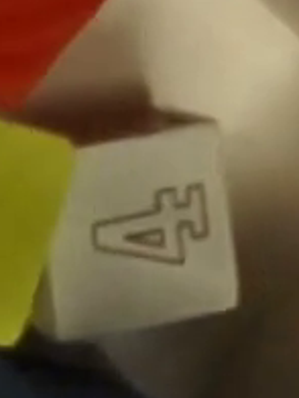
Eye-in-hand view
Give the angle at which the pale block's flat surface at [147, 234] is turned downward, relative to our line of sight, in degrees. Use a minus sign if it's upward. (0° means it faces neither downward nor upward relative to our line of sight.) 6
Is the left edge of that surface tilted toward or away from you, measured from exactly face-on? Toward.
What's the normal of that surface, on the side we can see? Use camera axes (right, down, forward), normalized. x=0.48, y=0.07, z=-0.87
